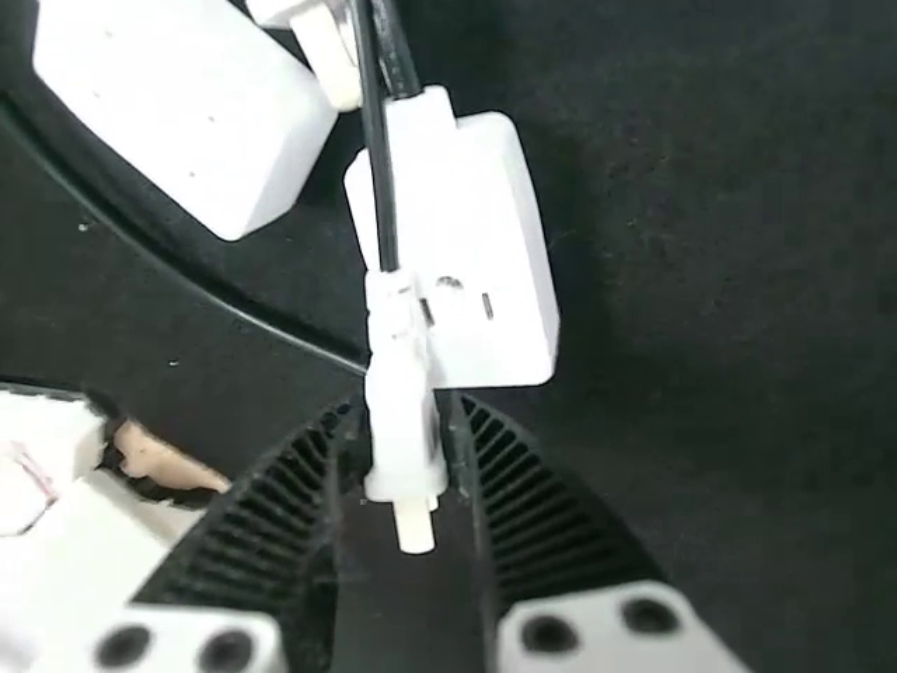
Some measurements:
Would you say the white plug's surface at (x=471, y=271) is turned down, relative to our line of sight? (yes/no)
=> yes
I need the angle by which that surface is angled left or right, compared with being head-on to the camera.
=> 11° left
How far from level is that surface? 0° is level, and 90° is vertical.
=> 4°
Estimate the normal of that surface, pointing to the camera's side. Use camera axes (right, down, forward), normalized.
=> [-0.20, 0.56, -0.80]
